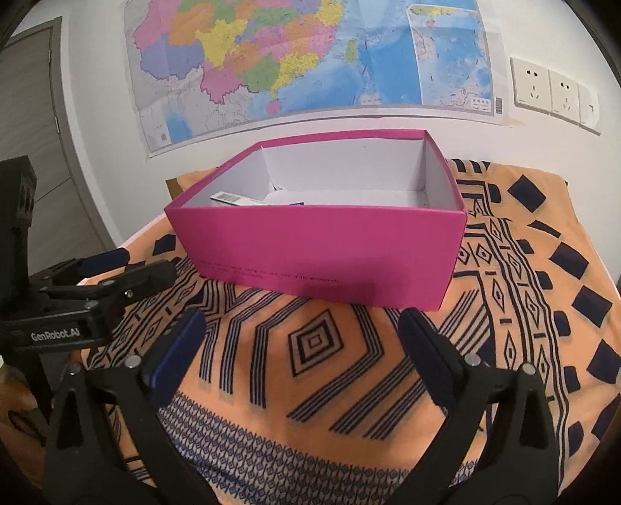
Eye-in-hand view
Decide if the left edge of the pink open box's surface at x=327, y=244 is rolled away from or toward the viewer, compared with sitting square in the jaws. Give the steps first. Normal (right, down, forward): x=-0.32, y=0.65, z=-0.69
Line between the fingertips: x=1.00, y=0.00, z=0.04
Result: Away from the viewer
